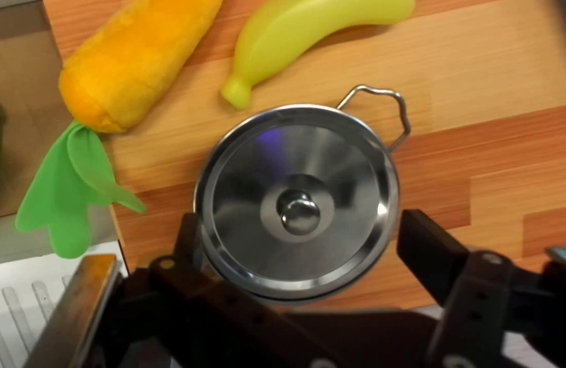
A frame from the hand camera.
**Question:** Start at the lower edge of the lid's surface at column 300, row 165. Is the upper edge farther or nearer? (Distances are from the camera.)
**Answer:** nearer

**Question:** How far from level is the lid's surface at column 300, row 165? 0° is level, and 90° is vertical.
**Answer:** 5°

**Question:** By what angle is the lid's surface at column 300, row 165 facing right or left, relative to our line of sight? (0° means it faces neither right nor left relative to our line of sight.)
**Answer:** 8° right

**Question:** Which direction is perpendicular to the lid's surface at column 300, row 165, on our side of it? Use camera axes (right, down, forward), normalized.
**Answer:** [0.09, 0.24, -0.97]

